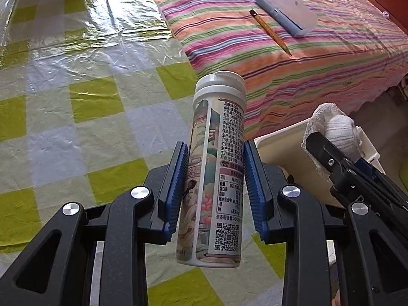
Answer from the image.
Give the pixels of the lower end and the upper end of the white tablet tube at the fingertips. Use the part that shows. [208, 267] and [221, 70]
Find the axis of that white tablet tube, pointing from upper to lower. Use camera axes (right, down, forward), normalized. (-0.08, 0.93, -0.37)
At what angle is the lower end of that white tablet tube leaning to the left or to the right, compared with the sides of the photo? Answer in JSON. {"direction": "left", "degrees": 4}
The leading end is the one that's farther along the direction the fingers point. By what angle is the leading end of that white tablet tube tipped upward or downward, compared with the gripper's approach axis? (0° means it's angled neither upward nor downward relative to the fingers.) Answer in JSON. {"direction": "up", "degrees": 38}
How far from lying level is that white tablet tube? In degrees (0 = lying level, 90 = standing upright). 7°
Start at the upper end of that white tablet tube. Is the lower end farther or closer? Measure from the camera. closer
